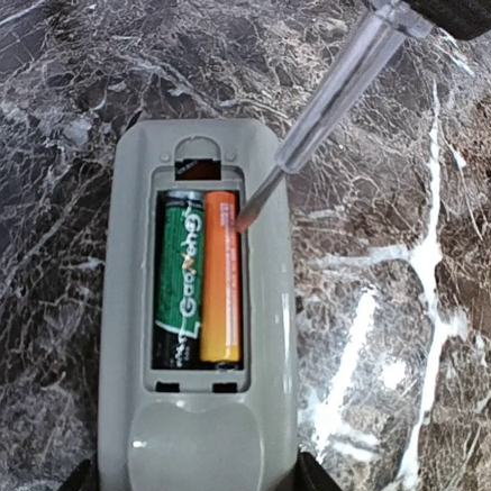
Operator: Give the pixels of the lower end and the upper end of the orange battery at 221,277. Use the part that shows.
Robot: 222,362 and 220,192
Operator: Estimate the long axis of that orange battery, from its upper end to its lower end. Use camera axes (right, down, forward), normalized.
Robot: x=0.03, y=0.94, z=-0.33
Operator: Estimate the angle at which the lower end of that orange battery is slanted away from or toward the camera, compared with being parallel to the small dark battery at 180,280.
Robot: 1° toward the camera
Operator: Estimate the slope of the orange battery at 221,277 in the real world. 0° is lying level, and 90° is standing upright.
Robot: 1°
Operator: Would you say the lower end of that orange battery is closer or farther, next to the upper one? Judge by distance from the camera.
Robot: closer
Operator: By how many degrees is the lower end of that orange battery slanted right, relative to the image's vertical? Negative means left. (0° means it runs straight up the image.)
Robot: 1
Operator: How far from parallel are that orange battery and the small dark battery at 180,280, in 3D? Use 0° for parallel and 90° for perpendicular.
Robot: 4°
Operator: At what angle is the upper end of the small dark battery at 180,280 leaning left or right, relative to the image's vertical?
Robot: 5° right
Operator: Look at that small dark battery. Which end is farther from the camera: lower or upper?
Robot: the upper end
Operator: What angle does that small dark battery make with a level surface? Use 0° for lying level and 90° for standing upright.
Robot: 2°
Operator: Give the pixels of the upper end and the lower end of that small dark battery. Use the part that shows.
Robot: 188,190 and 173,370
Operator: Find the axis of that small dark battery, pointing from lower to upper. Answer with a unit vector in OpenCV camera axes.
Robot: x=0.04, y=-0.95, z=0.32
